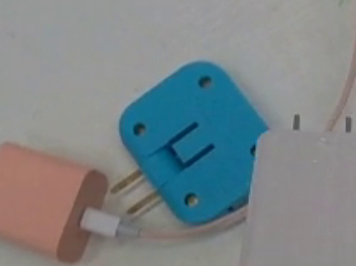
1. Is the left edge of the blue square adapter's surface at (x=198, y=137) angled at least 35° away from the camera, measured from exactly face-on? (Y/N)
N
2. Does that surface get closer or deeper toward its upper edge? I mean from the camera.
Deeper.
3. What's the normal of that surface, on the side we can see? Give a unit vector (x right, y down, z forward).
(-0.26, -0.26, -0.93)
